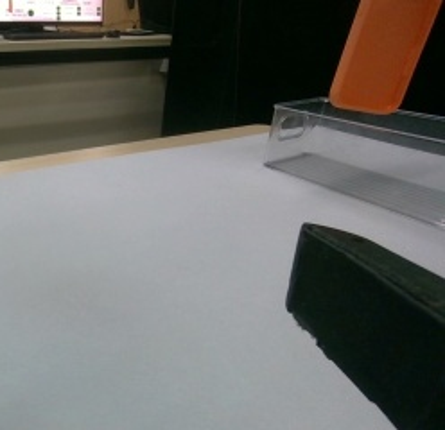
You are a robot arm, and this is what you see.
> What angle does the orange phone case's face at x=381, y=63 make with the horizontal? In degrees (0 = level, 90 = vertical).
85°
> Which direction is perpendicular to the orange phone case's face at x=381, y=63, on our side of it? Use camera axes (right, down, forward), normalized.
x=-0.11, y=0.34, z=-0.93
